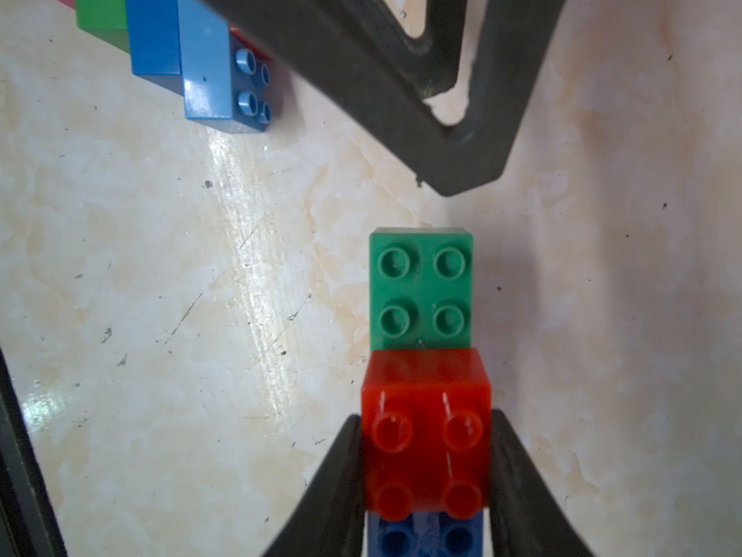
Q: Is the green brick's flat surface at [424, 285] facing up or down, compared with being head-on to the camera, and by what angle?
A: 7° down
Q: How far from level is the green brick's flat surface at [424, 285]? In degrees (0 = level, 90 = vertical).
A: 6°
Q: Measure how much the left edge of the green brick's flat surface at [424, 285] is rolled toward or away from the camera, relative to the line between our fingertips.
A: 5° toward
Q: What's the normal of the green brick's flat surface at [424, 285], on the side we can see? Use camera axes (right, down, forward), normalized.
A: [-0.09, 0.10, -0.99]
